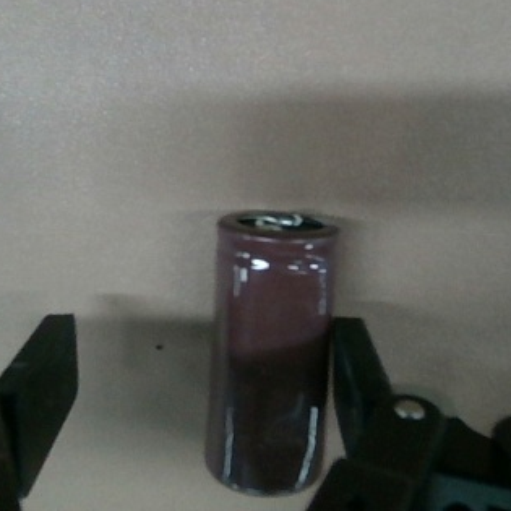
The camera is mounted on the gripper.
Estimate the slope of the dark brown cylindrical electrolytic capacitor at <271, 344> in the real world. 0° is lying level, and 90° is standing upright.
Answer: 0 degrees.
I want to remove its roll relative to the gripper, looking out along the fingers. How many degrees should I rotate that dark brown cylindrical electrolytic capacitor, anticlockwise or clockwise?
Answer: Turn it 4 degrees anticlockwise.
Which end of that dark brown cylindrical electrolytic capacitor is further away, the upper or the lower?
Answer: The lower end.
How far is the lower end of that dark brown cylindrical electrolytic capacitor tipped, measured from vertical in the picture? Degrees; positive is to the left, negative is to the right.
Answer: 3
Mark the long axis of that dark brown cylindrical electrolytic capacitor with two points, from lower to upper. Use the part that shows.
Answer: <264, 493> and <278, 212>
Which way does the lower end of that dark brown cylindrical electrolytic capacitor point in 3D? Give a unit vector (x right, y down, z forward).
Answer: (-0.05, 0.97, 0.25)
